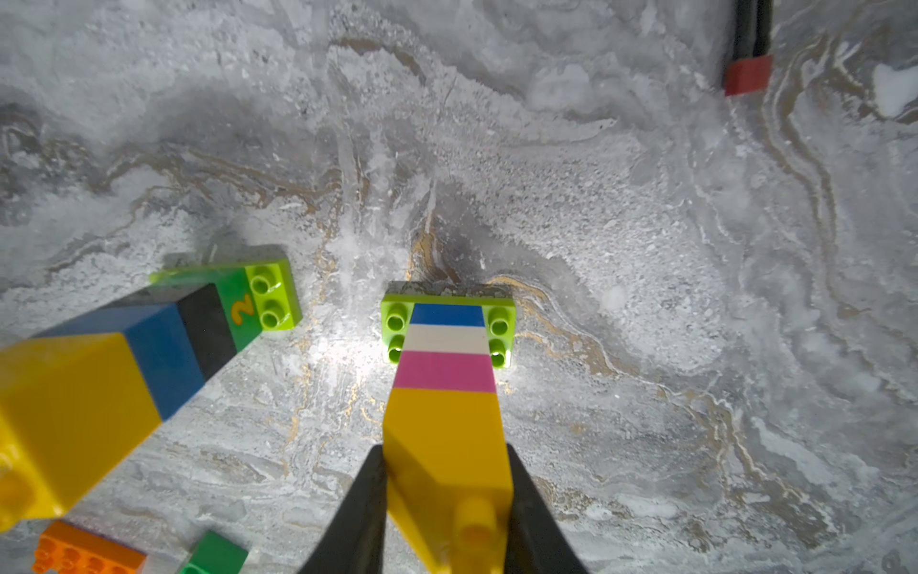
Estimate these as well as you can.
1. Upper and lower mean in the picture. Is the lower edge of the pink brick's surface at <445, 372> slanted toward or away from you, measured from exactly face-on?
toward me
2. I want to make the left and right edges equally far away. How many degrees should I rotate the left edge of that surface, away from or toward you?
turn it 4° away from me
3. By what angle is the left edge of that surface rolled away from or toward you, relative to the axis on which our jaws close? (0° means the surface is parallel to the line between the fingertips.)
2° toward me
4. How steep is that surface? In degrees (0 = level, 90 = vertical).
87°
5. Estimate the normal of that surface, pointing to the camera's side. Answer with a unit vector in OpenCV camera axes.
(0.06, -0.92, -0.39)
